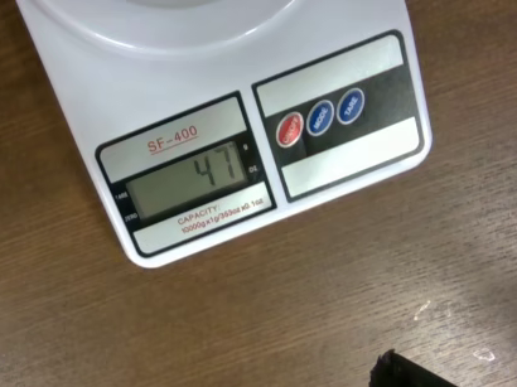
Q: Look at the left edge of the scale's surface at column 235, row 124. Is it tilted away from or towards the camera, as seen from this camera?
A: towards the camera
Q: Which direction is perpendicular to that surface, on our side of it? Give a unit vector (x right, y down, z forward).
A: [0.24, 0.18, -0.95]
